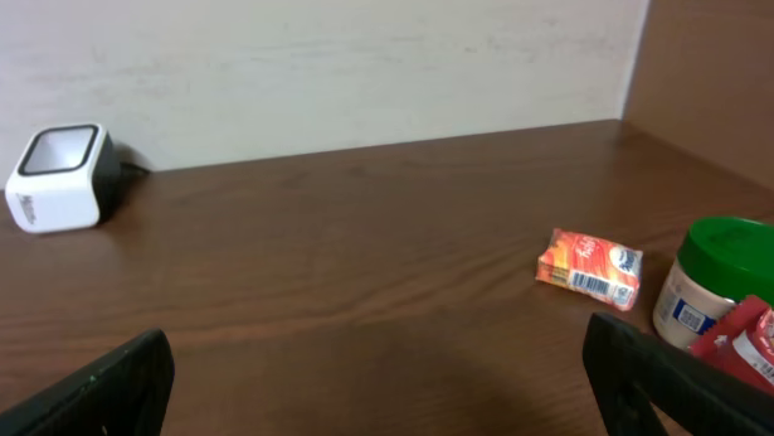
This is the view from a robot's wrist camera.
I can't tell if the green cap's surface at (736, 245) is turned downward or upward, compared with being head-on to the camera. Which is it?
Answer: up
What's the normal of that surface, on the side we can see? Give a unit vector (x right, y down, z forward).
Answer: x=-0.07, y=-0.84, z=-0.54
